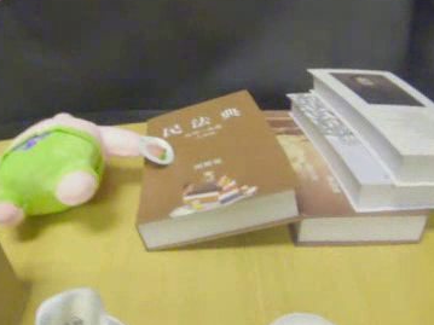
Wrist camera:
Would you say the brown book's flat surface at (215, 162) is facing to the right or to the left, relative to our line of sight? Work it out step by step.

Normal (right, down, forward): [-0.28, -0.82, -0.50]
Result: To the left.

